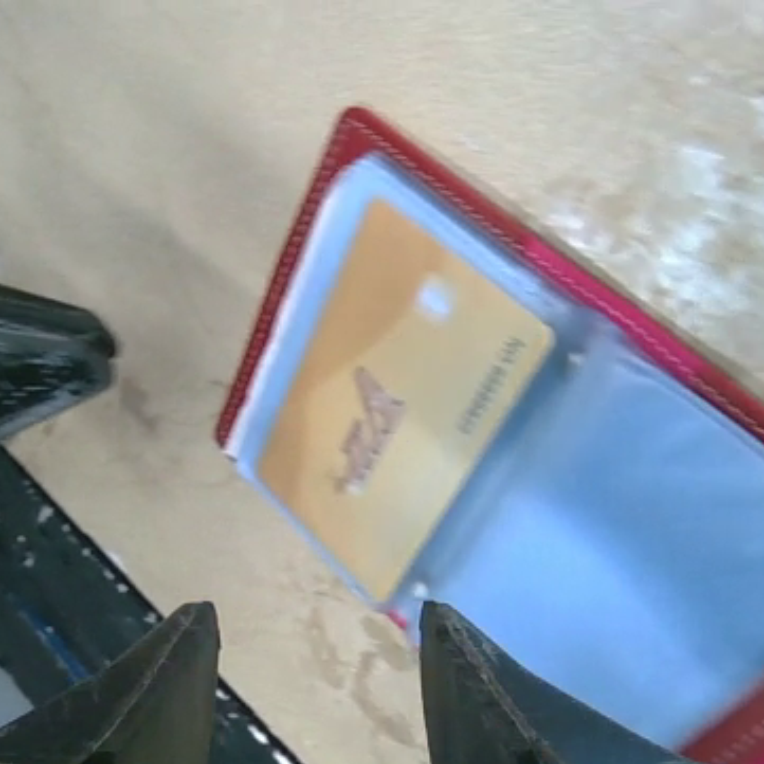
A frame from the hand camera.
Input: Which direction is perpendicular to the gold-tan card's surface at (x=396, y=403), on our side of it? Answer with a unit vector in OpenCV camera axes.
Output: x=-0.62, y=0.16, z=-0.77
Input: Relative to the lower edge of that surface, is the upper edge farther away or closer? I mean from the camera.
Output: Closer.
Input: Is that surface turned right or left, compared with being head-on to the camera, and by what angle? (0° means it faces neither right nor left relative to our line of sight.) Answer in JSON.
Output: {"direction": "left", "degrees": 38}
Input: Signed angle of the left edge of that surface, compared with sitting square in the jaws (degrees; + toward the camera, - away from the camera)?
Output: -42
